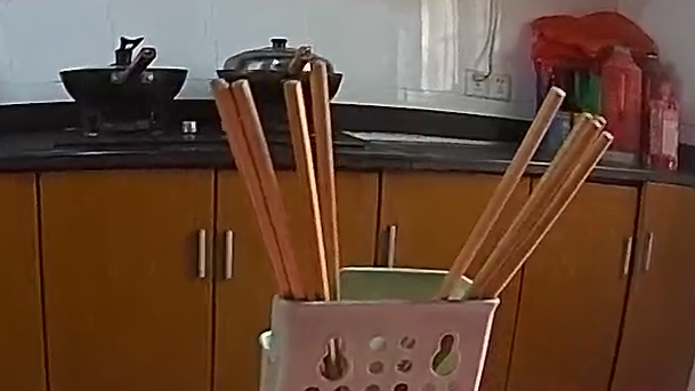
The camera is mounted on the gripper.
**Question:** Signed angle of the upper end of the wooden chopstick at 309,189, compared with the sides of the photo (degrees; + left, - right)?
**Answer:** 8

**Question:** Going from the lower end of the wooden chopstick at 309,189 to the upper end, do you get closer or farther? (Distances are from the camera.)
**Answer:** Closer.

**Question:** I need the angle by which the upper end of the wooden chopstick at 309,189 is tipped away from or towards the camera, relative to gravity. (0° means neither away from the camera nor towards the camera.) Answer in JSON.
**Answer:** {"direction": "towards", "degrees": 25}

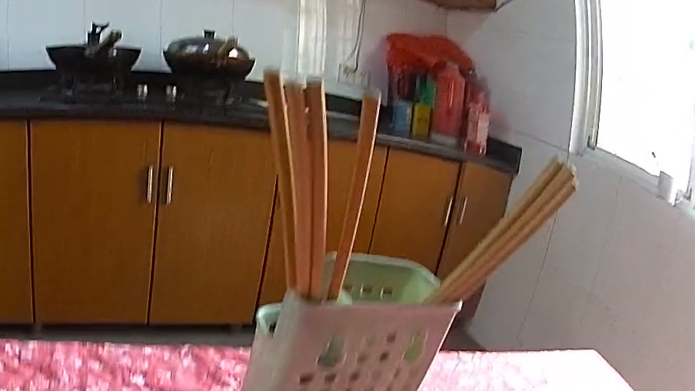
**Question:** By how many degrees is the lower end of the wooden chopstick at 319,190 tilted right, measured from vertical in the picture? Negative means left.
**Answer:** 0

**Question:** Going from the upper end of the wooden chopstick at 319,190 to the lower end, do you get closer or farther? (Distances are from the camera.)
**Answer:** Farther.

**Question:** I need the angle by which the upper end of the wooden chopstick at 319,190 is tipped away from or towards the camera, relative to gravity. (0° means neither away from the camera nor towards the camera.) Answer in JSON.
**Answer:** {"direction": "towards", "degrees": 26}

